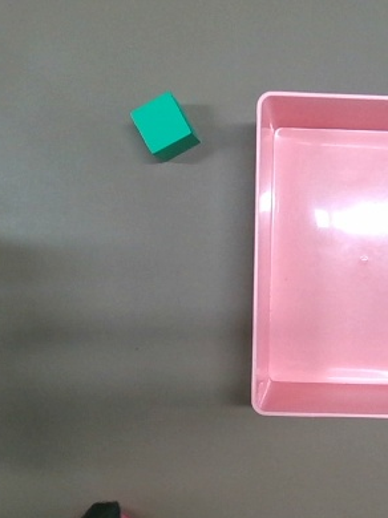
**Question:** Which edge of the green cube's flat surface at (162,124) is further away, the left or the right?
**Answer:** Left.

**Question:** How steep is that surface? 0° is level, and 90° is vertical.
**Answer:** 3 degrees.

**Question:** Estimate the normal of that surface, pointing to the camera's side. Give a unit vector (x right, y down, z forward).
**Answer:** [-0.21, 0.07, -0.97]

